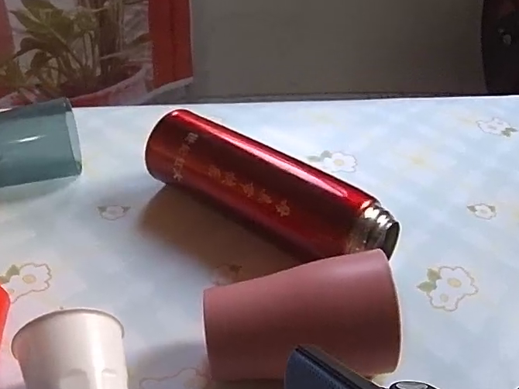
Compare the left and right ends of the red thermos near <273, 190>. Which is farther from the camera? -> Left.
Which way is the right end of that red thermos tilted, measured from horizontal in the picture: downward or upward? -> Down.
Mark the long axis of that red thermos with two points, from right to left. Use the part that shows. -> <393, 250> and <150, 133>
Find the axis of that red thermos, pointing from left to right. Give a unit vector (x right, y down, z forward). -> x=0.79, y=0.38, z=-0.49
